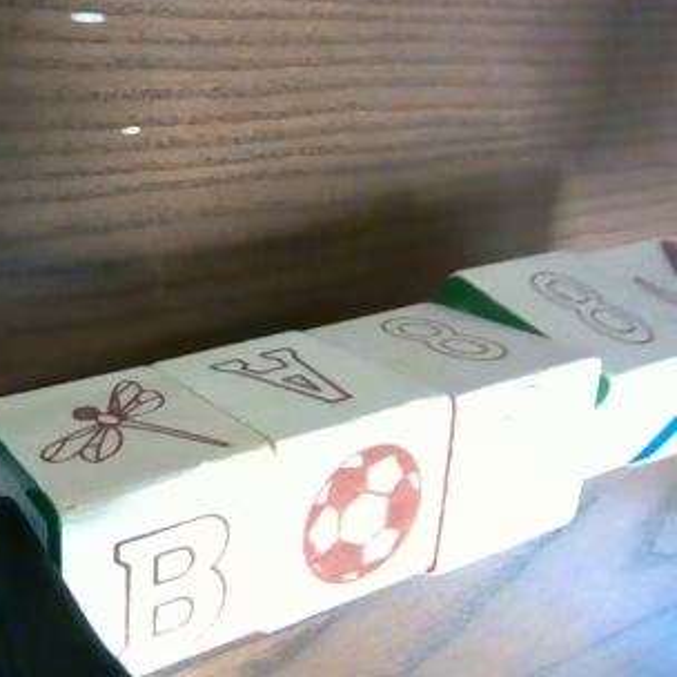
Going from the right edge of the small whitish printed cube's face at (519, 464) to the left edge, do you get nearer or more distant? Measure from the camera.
Nearer
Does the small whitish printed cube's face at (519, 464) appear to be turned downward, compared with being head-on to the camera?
Yes
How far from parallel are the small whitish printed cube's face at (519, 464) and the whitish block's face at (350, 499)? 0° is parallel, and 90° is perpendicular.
1°
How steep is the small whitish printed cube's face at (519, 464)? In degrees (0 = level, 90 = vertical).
6°
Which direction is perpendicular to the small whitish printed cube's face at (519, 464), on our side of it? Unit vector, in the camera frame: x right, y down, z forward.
x=0.73, y=0.24, z=-0.64
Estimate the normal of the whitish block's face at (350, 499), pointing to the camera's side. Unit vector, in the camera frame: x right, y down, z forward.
x=0.72, y=0.23, z=-0.65
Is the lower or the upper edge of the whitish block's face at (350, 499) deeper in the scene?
The lower edge
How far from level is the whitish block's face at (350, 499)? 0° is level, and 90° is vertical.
7°
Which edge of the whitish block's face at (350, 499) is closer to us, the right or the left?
The left edge
